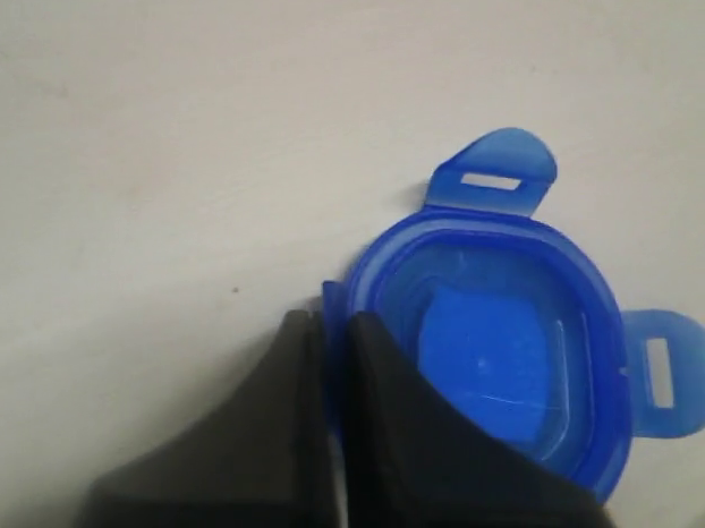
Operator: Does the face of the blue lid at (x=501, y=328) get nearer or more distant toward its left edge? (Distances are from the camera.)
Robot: nearer
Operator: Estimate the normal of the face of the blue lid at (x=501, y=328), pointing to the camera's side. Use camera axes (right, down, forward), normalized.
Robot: [0.18, -0.15, -0.97]
